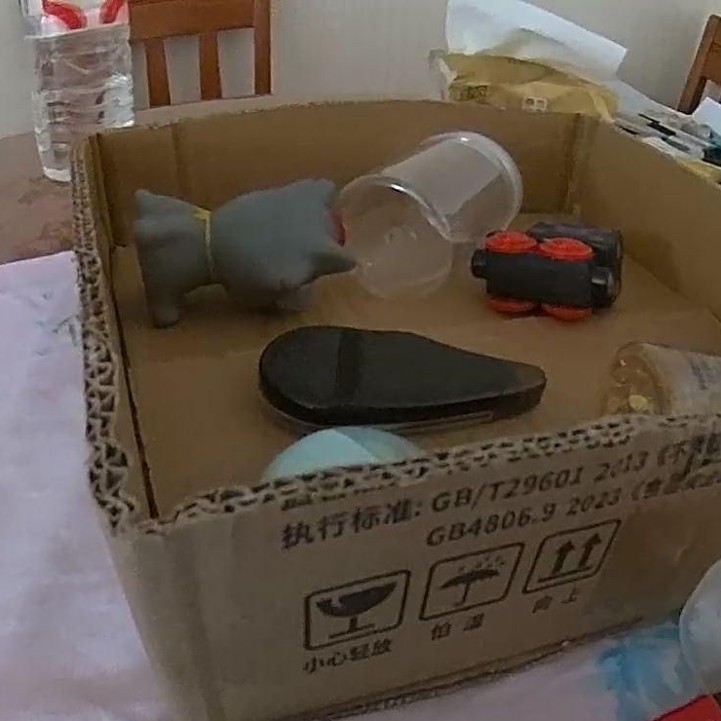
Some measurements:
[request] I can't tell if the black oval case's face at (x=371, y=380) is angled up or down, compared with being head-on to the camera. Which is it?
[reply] up
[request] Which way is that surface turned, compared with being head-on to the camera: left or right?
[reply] right
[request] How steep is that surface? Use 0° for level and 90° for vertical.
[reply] 7 deg
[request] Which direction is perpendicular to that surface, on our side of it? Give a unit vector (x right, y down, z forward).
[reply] (0.12, -0.76, -0.64)
